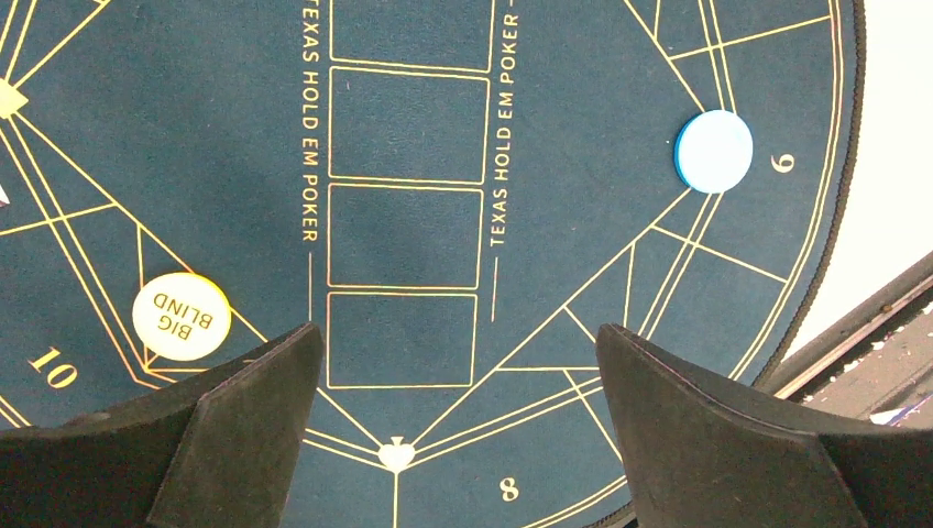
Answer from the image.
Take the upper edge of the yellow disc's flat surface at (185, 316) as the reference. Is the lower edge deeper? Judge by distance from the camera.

yes

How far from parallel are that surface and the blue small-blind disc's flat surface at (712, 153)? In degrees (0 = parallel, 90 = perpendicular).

2°

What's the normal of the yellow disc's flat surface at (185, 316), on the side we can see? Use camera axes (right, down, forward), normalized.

x=0.13, y=0.15, z=-0.98

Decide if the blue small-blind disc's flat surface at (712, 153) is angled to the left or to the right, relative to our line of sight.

right

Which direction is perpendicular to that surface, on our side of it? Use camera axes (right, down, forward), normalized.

x=0.10, y=0.15, z=-0.98

